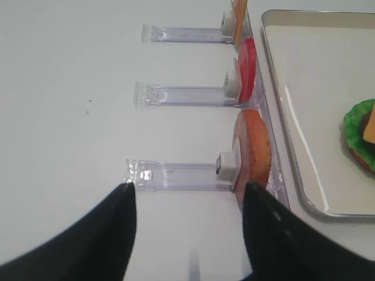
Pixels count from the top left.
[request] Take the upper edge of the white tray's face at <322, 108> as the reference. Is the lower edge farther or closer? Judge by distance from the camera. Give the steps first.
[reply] Normal (right, down, forward): x=0.01, y=-0.53, z=-0.85
Result: Closer
